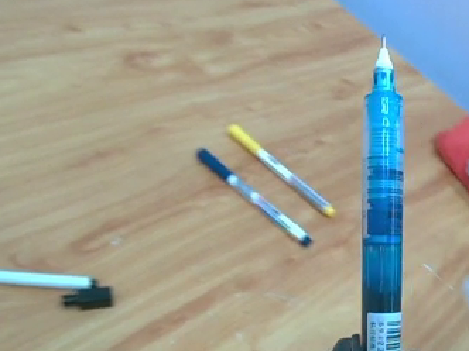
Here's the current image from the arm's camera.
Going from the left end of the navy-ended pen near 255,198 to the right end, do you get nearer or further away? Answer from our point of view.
Nearer.

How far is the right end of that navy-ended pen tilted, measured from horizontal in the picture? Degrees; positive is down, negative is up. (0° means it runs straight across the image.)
40

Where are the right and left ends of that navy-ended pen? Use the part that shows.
310,243 and 197,150

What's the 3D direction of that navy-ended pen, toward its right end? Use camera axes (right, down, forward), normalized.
(0.70, 0.58, -0.43)

